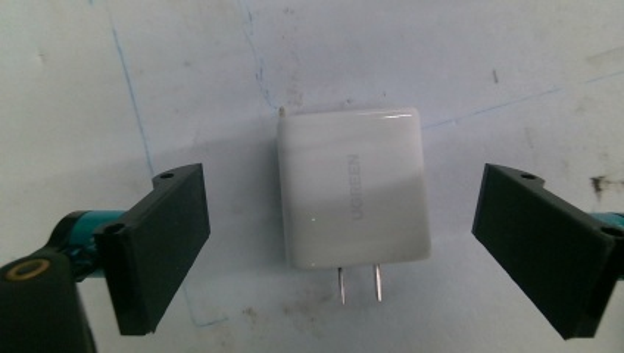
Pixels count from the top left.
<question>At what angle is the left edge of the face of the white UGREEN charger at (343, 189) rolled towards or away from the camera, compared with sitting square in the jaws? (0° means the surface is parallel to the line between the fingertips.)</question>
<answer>Away from the camera by 2°</answer>
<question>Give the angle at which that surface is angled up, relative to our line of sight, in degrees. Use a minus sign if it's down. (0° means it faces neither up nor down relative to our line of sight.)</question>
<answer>0</answer>
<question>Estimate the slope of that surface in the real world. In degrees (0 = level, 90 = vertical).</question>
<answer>1°</answer>
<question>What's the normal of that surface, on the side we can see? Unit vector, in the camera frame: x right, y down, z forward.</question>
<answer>(-0.03, -0.04, -1.00)</answer>
